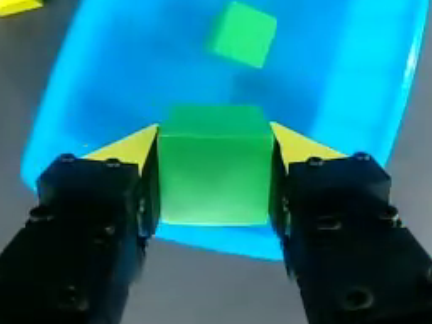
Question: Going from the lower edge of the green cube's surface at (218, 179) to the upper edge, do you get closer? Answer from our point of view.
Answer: Yes

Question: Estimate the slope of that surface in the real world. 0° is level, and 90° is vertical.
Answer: 15 degrees

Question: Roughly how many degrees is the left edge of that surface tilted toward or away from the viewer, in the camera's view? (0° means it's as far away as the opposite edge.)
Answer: 0 degrees

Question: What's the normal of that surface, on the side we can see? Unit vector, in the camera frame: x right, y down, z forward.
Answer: x=-0.01, y=0.37, z=-0.93

